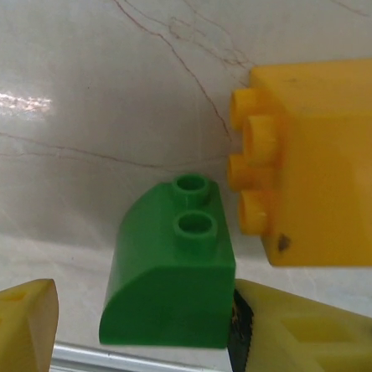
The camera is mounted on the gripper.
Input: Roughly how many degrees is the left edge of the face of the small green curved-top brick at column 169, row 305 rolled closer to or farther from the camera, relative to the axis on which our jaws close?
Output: 5 degrees farther from the camera.
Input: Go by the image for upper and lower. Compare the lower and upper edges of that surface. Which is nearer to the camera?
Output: The upper edge.
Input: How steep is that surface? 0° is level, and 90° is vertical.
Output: 4 degrees.
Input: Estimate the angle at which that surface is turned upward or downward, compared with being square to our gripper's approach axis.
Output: 0 degrees.
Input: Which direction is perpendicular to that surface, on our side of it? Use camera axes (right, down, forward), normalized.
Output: [0.04, 0.48, -0.87]
